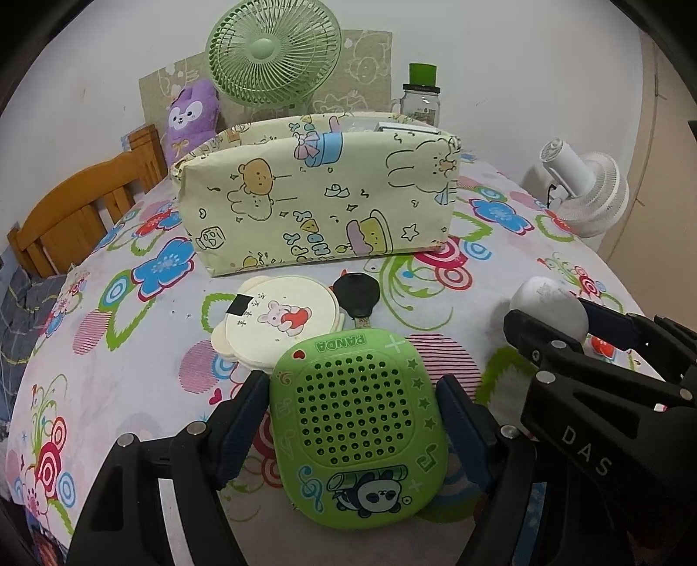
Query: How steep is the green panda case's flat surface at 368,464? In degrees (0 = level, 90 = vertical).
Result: 8 degrees.
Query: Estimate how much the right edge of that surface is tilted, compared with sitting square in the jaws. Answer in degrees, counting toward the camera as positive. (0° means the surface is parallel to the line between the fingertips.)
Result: 3
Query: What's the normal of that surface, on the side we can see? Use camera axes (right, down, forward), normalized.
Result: (-0.04, -0.63, -0.77)
